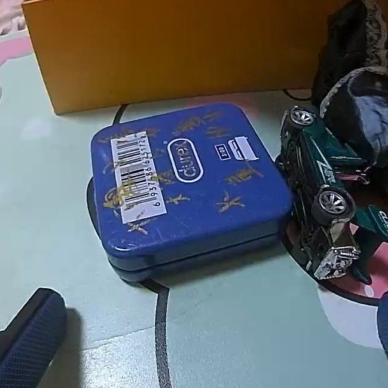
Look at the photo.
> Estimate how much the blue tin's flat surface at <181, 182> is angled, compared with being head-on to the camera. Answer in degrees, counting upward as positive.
40
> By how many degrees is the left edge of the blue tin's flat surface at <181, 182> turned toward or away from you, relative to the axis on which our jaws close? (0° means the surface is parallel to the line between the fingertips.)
0 degrees.
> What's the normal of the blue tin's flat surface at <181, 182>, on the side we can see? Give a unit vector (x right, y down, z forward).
[-0.05, -0.62, -0.78]
